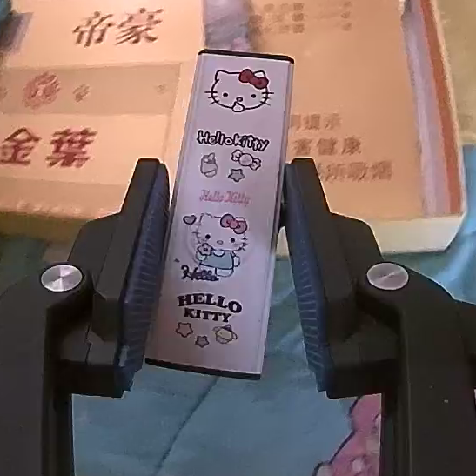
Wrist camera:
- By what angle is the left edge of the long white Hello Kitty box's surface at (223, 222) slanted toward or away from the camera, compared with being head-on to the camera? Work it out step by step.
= Normal (right, down, forward): [-0.03, -0.18, -0.98]
Result: Away by 3 deg
